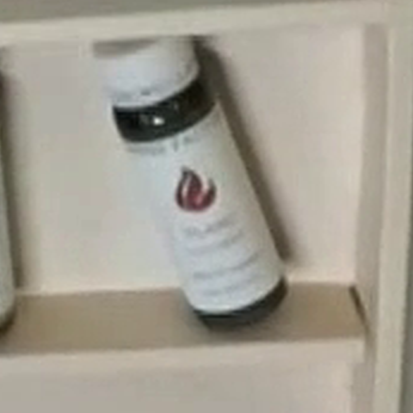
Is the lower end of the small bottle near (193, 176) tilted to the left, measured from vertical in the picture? No.
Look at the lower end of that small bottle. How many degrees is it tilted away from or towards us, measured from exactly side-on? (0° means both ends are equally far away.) 27° away.
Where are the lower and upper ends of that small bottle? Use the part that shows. (250, 323) and (137, 30)
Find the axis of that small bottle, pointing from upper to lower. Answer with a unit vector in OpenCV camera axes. (0.31, 0.83, 0.46)
